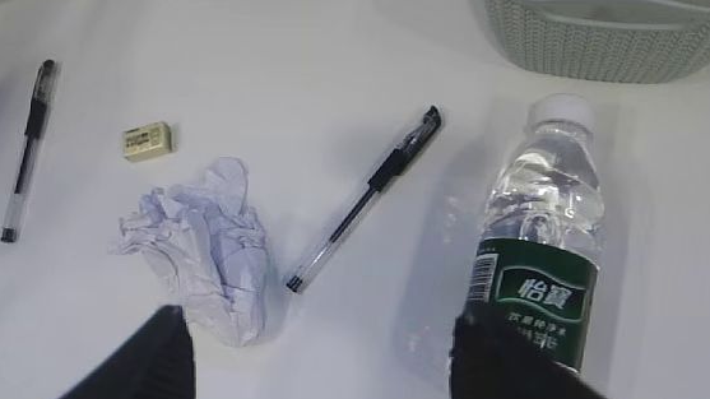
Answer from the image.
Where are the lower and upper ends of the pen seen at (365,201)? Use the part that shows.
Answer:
(290,290) and (440,111)
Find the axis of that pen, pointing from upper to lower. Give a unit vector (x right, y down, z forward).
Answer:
x=-0.64, y=0.77, z=-0.07
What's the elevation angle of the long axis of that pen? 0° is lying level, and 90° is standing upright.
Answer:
4°.
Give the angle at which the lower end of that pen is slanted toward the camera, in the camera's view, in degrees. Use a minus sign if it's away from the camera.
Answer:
5
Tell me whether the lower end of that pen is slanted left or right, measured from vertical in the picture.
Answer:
Left.
